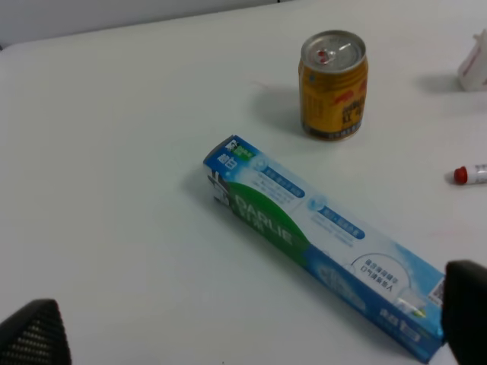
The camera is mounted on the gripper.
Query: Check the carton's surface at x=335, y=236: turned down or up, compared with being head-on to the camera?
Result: up
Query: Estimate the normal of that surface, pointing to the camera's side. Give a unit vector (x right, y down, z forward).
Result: x=-0.12, y=-0.60, z=-0.79
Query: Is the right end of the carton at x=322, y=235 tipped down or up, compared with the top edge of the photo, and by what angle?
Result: down by 36 degrees
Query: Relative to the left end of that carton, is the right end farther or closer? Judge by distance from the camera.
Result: closer
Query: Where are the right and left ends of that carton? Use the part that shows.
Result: x=453, y=331 and x=208, y=153
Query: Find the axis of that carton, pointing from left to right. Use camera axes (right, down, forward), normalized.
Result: x=0.70, y=0.51, z=-0.50
